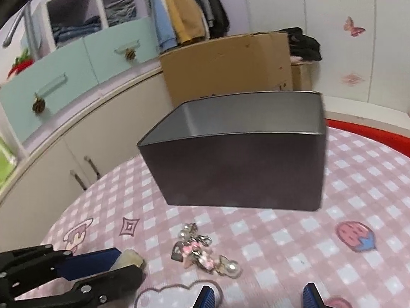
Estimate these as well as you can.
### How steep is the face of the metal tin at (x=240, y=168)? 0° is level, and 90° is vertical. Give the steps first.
Normal (right, down, forward): [-0.34, 0.55, -0.76]
Up: [-0.27, -0.83, -0.48]
Result: 90°

